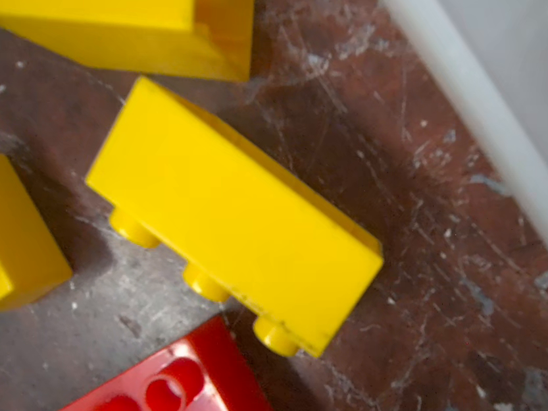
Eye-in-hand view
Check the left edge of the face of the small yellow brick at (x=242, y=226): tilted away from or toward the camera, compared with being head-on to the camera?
away
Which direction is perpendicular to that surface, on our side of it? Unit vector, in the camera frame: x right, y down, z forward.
(-0.24, 0.02, -0.97)
